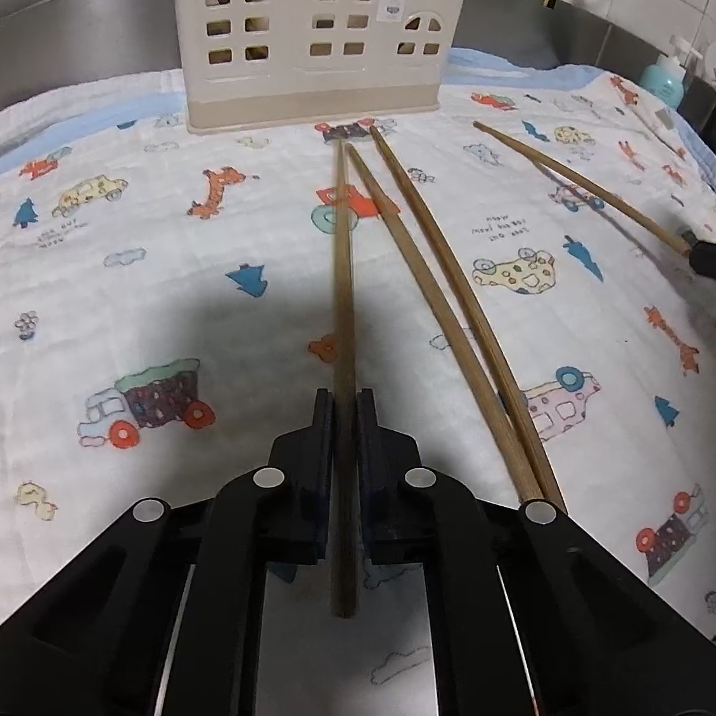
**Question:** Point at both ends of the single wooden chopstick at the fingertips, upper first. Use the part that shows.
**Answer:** (x=340, y=137) and (x=347, y=618)

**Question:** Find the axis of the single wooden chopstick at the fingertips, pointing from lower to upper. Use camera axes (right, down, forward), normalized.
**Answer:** x=-0.03, y=-0.88, z=0.48

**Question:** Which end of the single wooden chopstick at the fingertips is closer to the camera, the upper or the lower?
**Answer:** Lower.

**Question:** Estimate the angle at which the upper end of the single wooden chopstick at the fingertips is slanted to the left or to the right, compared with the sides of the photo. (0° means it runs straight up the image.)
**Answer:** 1 deg left.

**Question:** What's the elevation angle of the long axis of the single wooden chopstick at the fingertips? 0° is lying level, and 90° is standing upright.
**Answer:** 1 deg.

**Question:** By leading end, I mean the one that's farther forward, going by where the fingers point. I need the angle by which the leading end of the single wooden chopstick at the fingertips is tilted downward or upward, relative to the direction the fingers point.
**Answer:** 38 deg up.

